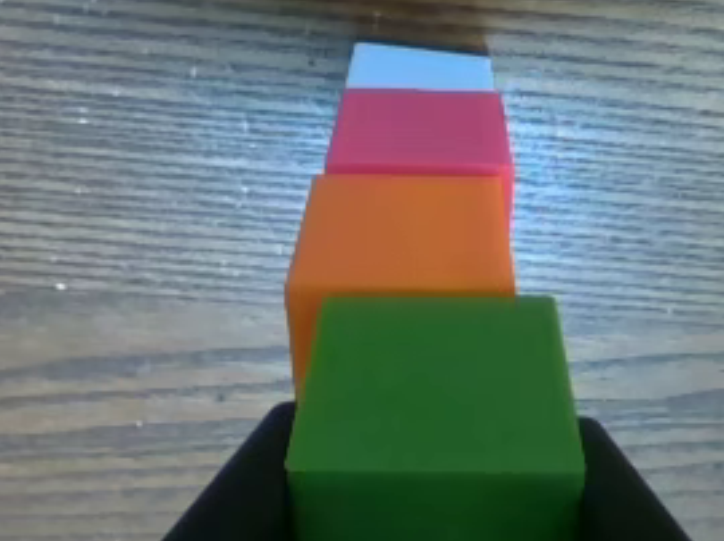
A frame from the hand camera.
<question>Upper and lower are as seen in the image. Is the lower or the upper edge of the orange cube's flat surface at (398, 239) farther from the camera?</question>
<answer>upper</answer>
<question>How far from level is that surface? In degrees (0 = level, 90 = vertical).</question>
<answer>85°</answer>
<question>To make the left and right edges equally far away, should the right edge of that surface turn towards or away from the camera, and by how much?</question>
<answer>turn it towards the camera by 3°</answer>
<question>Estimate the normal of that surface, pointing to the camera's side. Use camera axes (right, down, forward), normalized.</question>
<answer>x=0.01, y=-0.77, z=-0.64</answer>
